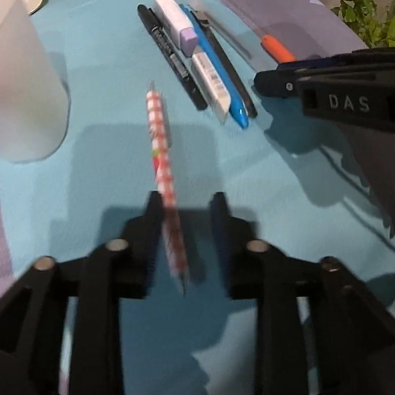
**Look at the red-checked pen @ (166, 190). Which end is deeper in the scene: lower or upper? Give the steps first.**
Ends: upper (152, 84); lower (183, 294)
Axis, lower to upper (right, down, forward): (-0.18, -0.96, 0.22)
Result: upper

